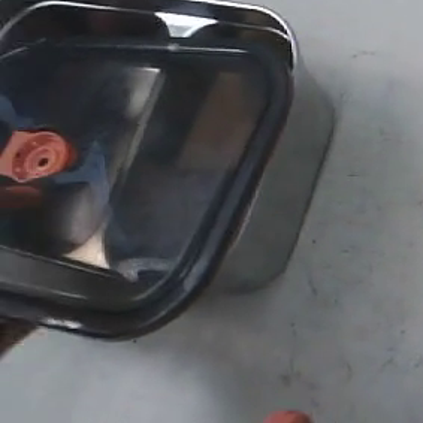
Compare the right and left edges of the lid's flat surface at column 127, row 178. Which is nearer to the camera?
The right edge

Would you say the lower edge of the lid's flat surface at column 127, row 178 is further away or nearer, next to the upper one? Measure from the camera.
Nearer

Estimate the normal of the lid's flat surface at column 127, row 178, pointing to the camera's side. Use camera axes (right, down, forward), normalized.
[-0.53, -0.36, -0.77]

